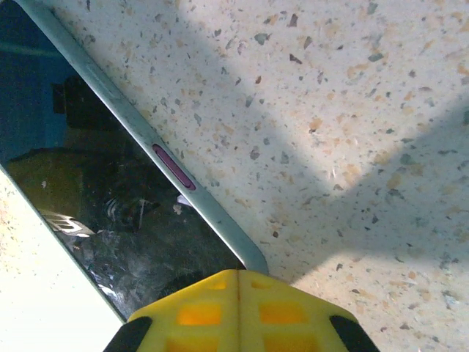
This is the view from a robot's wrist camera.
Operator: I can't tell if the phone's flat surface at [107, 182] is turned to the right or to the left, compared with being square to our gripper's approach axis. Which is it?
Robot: Left
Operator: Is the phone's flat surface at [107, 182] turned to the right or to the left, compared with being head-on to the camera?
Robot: Left
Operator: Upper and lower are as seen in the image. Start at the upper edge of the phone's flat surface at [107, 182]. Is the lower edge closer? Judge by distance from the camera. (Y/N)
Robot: N
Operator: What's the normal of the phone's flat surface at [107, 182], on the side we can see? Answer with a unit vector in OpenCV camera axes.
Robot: x=-0.40, y=0.24, z=-0.89
